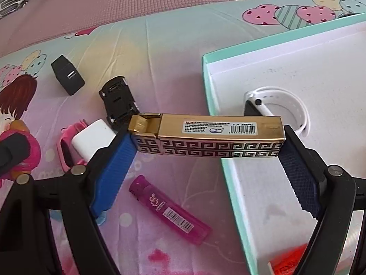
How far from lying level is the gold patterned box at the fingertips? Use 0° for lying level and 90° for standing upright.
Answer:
10 degrees
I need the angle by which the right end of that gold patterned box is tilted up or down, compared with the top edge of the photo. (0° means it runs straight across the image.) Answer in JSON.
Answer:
{"direction": "down", "degrees": 3}
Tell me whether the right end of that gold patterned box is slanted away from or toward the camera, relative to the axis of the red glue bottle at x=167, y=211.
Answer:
away
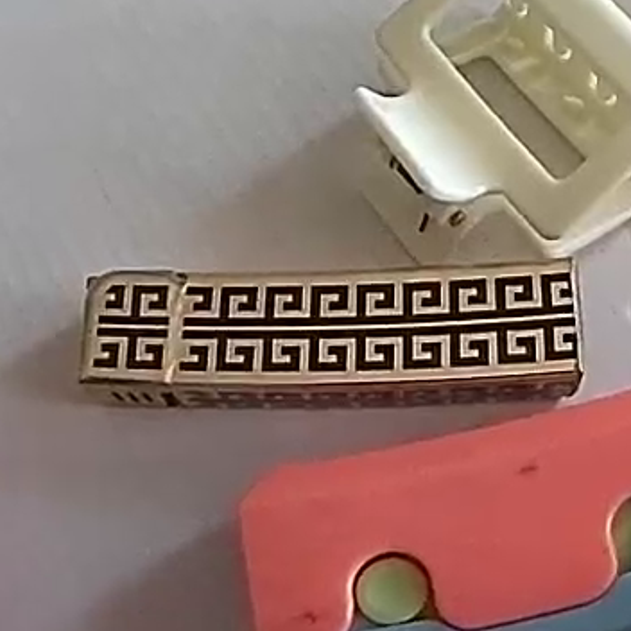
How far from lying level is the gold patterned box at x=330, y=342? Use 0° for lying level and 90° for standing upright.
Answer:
0 degrees
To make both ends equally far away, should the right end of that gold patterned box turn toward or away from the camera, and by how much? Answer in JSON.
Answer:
{"turn": "away", "degrees": 6}
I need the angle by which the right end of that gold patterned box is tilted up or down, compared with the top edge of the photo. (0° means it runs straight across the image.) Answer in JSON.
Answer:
{"direction": "up", "degrees": 1}
